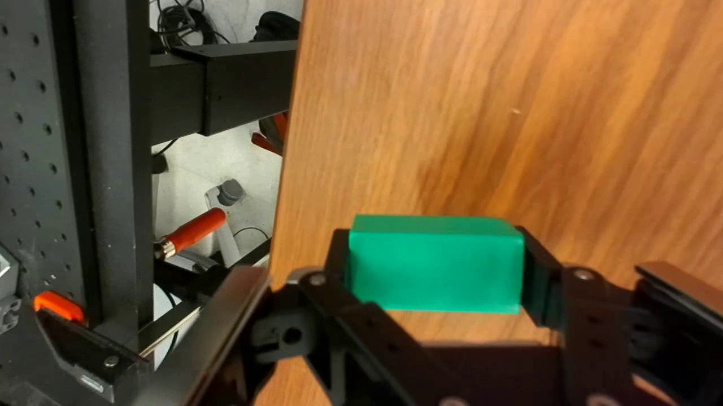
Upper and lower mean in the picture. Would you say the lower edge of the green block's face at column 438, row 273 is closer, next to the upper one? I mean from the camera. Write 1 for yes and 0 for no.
0
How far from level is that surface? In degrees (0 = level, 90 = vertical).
27°
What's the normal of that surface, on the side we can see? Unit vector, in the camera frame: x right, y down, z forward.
[-0.01, 0.08, -1.00]
